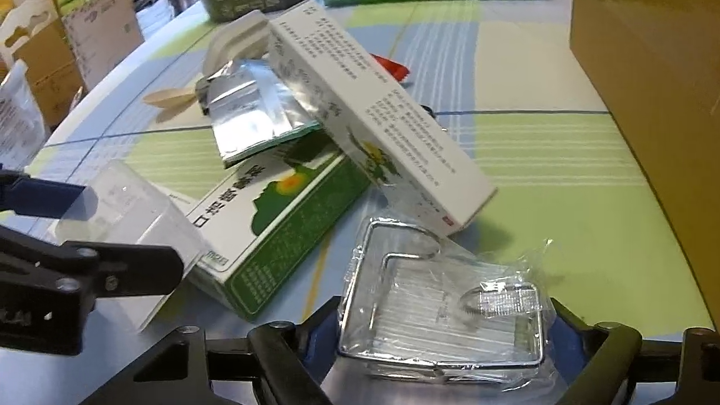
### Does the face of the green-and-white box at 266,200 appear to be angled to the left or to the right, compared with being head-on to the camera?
Left

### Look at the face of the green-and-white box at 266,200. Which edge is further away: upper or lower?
Upper

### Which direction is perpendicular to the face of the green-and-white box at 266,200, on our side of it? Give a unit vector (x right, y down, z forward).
(-0.17, -0.73, -0.66)

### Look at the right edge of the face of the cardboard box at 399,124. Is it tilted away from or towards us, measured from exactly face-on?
Away

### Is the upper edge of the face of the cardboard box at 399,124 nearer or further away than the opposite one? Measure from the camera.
Further away

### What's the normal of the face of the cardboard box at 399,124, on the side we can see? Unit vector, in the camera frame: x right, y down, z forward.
(0.19, -0.28, -0.94)

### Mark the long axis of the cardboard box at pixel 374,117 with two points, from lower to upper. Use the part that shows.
468,222 and 279,13

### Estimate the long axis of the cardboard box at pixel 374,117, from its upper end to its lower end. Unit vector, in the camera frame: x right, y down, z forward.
(0.67, 0.74, -0.06)

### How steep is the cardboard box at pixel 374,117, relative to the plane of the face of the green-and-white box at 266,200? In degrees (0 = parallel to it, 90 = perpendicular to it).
38°

